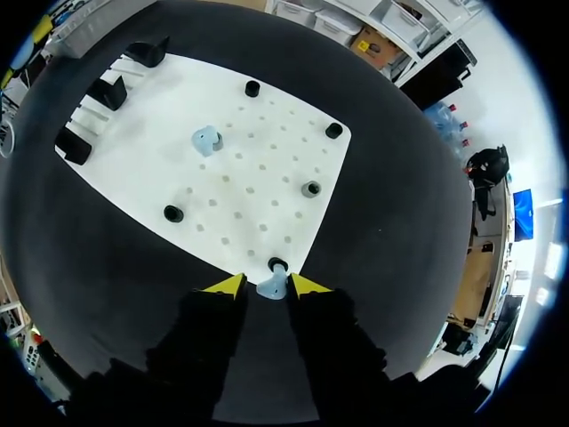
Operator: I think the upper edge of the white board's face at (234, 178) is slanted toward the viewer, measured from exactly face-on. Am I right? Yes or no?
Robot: No
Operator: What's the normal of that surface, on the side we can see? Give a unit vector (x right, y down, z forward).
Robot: [0.27, -0.09, -0.96]
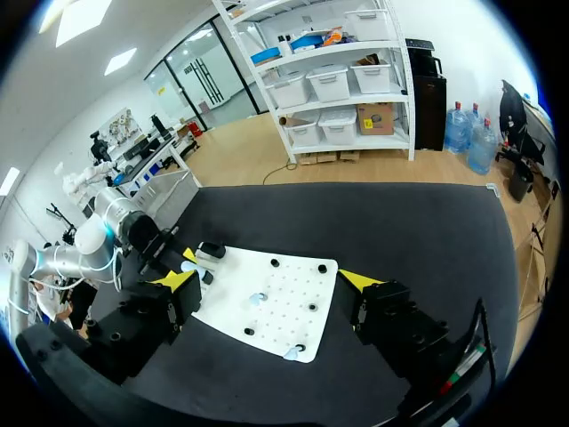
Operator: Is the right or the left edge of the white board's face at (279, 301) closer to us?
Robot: Right
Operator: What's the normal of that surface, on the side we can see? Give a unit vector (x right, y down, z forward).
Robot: [-0.32, -0.64, -0.70]
